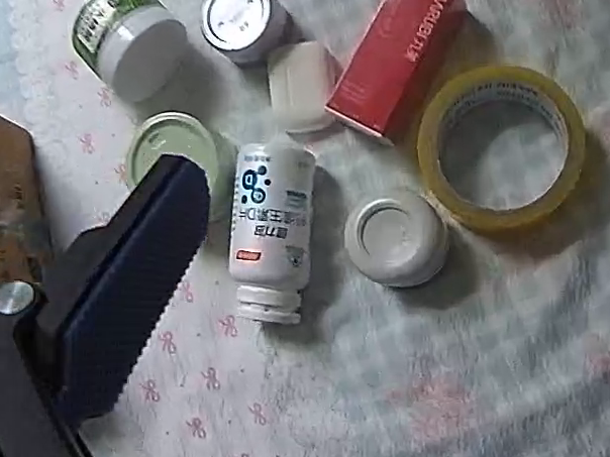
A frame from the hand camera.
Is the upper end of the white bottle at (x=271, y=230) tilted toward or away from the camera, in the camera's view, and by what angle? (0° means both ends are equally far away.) Away by 3°.
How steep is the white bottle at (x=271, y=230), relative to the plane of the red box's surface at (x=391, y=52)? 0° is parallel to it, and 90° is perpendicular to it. 1°.
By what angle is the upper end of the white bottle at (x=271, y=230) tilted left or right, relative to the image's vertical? Right by 3°.
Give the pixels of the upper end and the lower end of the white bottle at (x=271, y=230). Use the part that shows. (x=278, y=136) and (x=268, y=324)
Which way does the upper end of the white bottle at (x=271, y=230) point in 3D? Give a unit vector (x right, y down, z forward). (0.06, -1.00, 0.05)
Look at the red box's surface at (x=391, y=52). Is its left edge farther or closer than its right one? Farther.
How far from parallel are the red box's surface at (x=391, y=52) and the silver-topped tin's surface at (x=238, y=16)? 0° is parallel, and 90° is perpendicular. 4°.
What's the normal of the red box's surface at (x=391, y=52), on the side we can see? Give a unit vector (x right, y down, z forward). (-0.37, -0.05, -0.93)
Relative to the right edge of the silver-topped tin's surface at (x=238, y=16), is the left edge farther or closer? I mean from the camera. Farther.
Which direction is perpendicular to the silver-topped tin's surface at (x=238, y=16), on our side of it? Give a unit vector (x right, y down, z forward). (-0.32, -0.01, -0.95)
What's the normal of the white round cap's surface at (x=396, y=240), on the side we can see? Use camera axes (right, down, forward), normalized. (-0.41, -0.10, -0.91)
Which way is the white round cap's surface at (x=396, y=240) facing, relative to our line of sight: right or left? Left.
